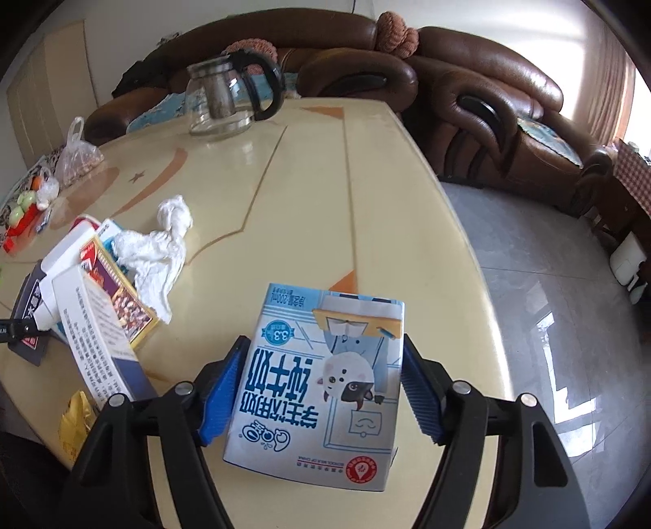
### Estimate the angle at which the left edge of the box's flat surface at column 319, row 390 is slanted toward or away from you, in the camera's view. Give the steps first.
Normal (right, down, forward): [-0.04, -0.62, -0.79]
Result: 4 deg away from me

